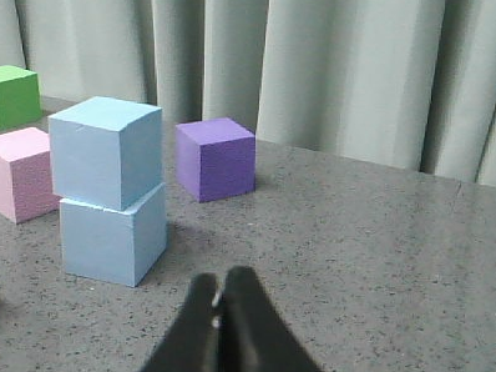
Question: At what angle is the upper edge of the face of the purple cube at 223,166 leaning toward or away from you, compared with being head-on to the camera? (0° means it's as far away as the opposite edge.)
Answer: toward by 24 degrees

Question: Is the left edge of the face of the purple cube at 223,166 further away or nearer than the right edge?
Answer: nearer

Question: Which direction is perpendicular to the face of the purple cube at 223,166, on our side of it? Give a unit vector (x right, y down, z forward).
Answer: (0.50, 0.38, -0.78)

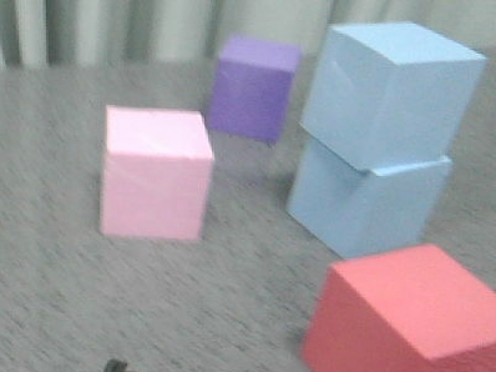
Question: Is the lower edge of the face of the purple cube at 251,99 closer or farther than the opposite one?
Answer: farther

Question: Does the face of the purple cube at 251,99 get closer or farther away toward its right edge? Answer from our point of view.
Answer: closer

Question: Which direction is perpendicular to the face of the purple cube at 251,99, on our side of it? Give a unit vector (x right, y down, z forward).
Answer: (-0.20, 0.47, -0.86)

